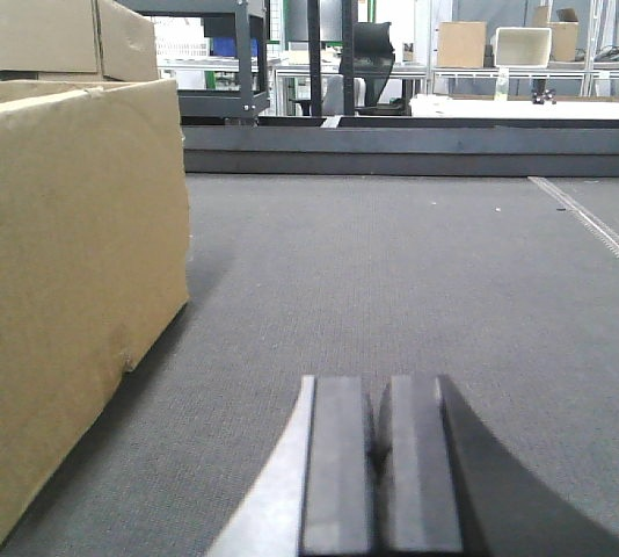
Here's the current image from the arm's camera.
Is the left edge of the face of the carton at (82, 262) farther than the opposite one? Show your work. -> Normal (right, down, forward): x=0.99, y=0.06, z=-0.11
Result: No
